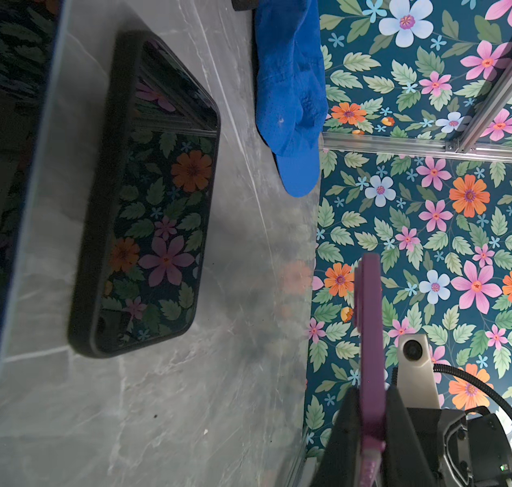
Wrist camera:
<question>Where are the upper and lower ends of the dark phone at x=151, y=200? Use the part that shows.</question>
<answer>x=169, y=41 and x=135, y=354</answer>
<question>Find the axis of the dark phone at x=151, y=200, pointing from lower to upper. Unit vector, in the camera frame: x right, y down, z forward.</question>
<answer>[0.10, -1.00, 0.01]</answer>
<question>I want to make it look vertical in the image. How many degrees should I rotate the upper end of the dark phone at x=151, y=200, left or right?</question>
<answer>turn it left by 6 degrees</answer>
